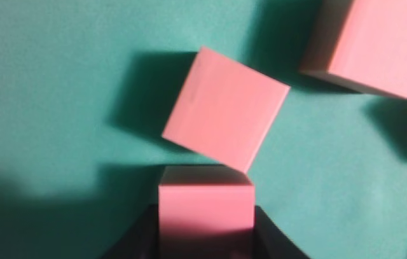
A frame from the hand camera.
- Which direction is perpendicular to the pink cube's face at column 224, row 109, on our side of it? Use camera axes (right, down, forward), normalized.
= (0.00, 0.16, -0.99)
